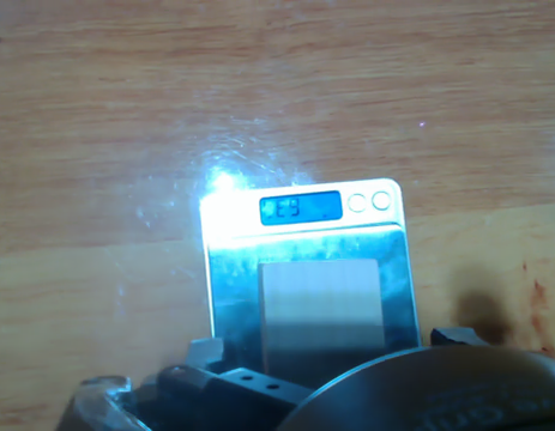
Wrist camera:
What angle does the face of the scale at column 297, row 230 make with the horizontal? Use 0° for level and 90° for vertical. 3 deg
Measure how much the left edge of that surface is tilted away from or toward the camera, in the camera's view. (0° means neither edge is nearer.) 5 deg toward the camera
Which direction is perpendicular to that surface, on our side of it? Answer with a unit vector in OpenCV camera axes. [0.05, -0.16, -0.99]
